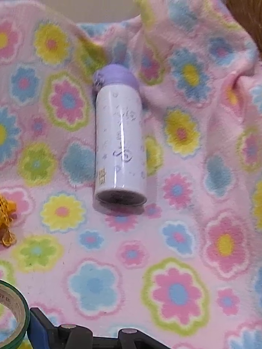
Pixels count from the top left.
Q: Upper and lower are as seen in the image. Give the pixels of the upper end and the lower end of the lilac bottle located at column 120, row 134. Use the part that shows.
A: column 110, row 64 and column 123, row 205
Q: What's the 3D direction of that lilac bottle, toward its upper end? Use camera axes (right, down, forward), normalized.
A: x=-0.02, y=-0.92, z=0.40
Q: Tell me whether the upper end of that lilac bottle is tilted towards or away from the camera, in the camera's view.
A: Away
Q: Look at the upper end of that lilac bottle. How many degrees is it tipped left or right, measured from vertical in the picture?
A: Left by 5°
